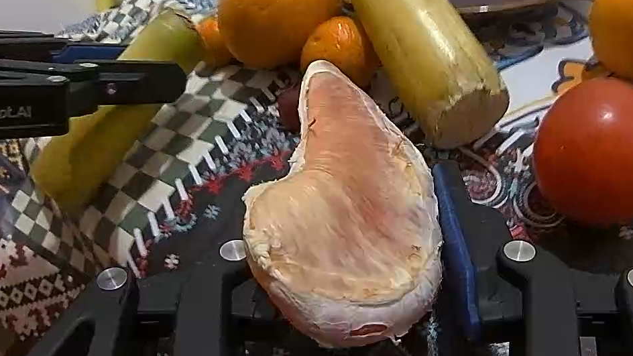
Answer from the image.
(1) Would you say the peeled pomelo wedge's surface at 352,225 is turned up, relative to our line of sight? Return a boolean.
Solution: true
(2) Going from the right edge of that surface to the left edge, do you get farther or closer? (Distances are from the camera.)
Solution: closer
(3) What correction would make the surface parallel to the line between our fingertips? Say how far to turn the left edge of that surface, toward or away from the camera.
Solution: turn it 17 deg away from the camera
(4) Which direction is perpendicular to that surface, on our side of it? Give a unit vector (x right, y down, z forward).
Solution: (0.23, -0.71, -0.66)
